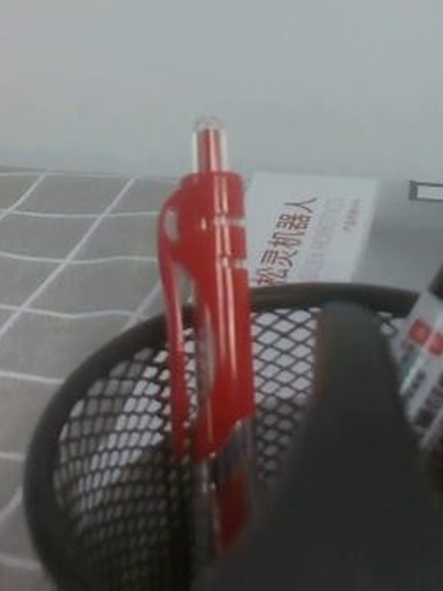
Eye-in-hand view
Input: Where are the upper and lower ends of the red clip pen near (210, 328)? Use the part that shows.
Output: (200, 121) and (221, 550)
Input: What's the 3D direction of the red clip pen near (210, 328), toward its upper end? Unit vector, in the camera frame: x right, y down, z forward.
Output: [-0.05, -1.00, 0.08]
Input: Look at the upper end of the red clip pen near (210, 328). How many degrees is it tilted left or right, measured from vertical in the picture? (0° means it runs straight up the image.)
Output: 3° left
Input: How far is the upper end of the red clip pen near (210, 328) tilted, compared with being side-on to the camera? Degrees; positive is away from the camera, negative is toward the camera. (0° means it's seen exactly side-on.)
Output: 3
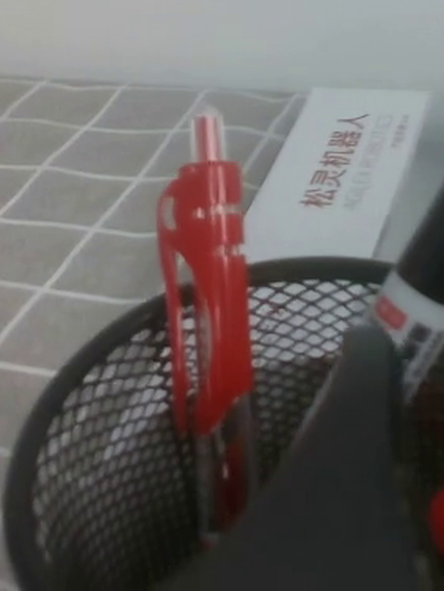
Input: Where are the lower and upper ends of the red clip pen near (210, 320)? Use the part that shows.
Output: (226, 540) and (194, 112)
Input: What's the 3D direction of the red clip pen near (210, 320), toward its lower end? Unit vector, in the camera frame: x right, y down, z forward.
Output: [0.08, 0.99, 0.06]
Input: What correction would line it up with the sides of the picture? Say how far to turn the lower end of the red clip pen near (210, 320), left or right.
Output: Turn it 4° left
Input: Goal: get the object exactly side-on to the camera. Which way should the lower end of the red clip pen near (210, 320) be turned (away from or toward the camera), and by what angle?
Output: Turn it 5° toward the camera
